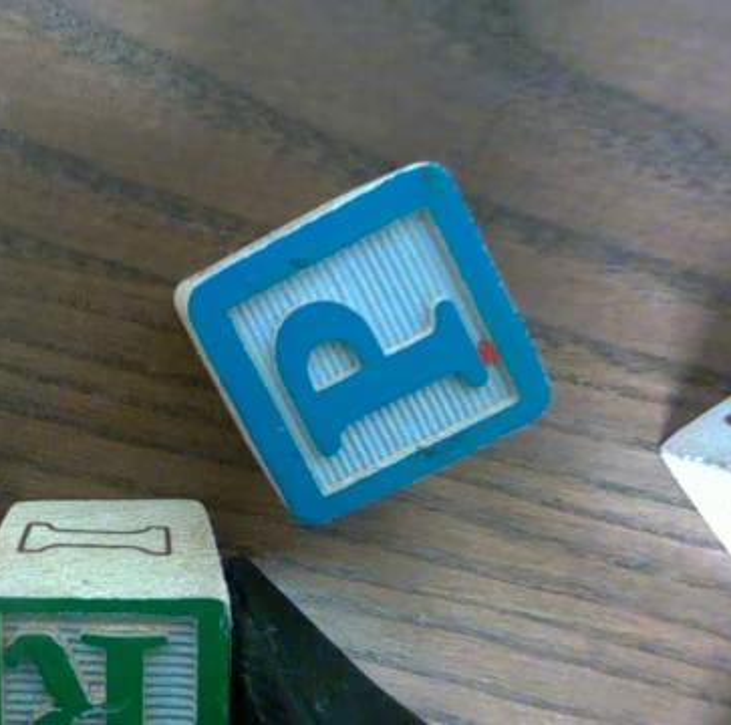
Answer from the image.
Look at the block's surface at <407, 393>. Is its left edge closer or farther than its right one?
Closer
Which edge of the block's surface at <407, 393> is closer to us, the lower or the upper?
Upper
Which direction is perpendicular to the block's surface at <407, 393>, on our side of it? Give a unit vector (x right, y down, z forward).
[0.33, 0.12, -0.94]
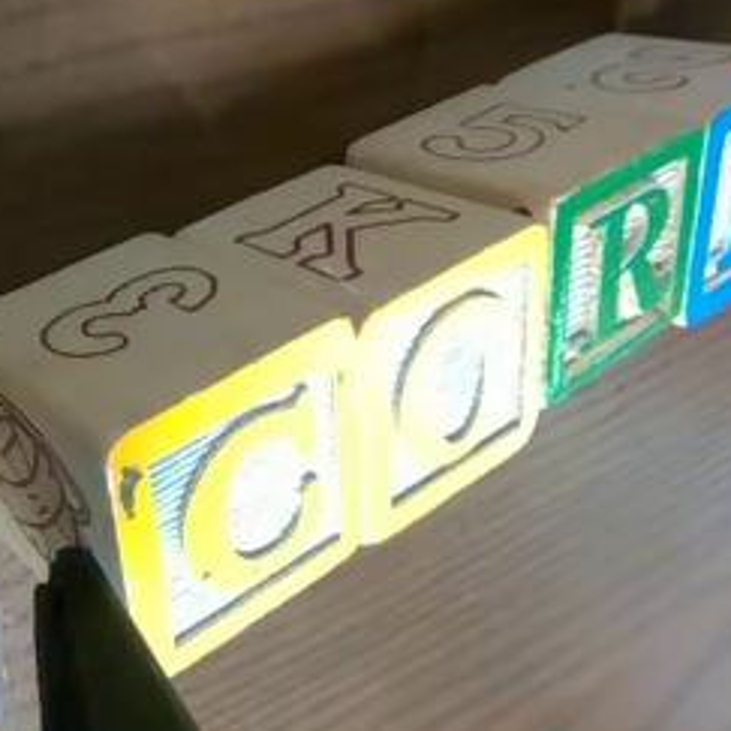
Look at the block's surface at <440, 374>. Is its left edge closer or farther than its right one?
Closer
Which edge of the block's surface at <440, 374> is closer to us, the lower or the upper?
Upper
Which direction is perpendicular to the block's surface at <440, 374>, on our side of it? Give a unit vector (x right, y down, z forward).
[0.74, 0.33, -0.58]
